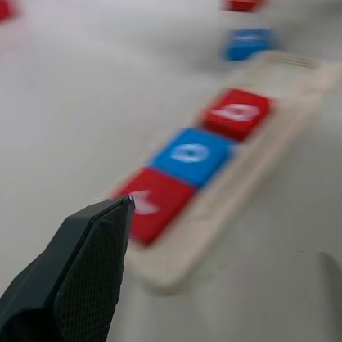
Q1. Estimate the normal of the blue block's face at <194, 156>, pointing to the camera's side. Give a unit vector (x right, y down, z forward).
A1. [-0.20, -0.69, -0.69]

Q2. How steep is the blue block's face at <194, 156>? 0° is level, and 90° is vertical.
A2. 3 degrees

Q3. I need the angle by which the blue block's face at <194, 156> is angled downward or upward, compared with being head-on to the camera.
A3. 47 degrees upward

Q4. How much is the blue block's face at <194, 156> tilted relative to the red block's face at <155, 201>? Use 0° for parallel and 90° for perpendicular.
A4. 2 degrees

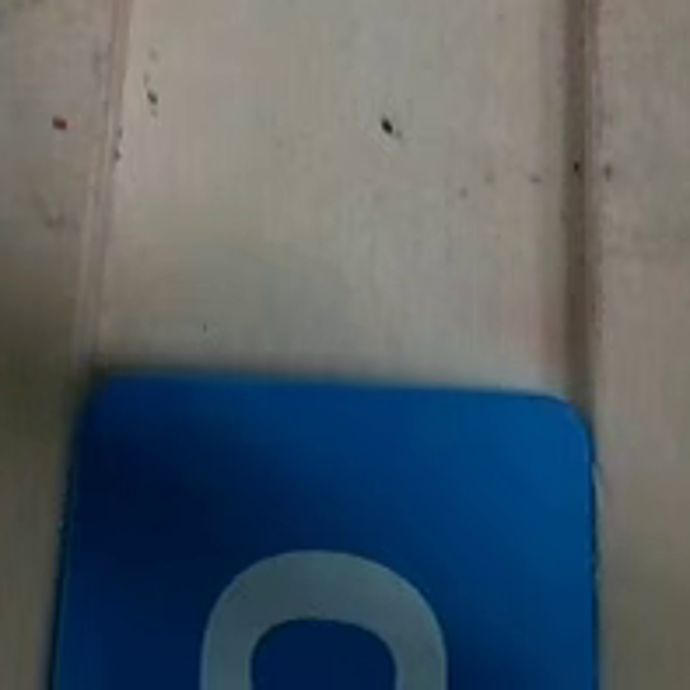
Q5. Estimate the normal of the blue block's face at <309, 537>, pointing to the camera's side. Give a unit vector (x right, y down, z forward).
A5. [-0.07, -0.06, -1.00]

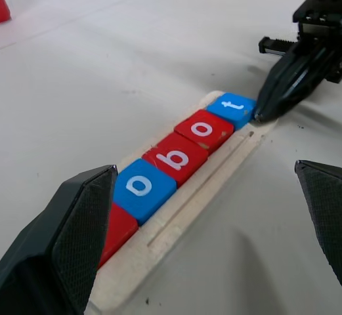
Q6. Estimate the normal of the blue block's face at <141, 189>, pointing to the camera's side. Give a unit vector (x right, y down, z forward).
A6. [-0.01, -0.70, -0.72]

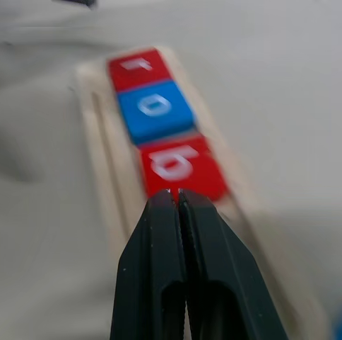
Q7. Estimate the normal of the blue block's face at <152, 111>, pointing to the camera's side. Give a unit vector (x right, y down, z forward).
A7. [-0.05, -0.57, -0.82]

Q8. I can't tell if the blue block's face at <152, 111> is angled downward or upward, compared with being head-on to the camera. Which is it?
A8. upward

